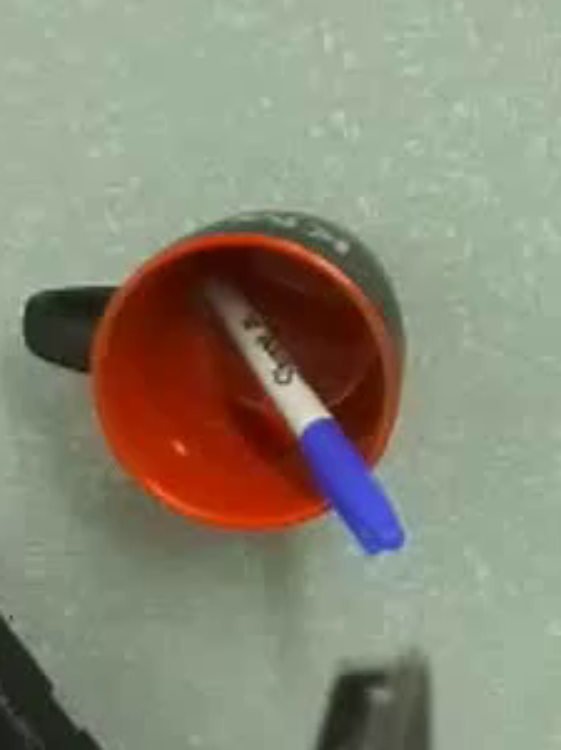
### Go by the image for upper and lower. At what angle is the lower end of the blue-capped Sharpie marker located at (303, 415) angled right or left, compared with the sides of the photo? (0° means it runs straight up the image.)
33° right.

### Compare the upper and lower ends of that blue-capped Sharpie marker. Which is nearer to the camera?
Lower.

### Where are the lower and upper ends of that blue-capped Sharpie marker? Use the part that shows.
(392, 552) and (213, 276)

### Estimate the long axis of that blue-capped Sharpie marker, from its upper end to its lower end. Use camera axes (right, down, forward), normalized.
[0.38, 0.59, -0.71]

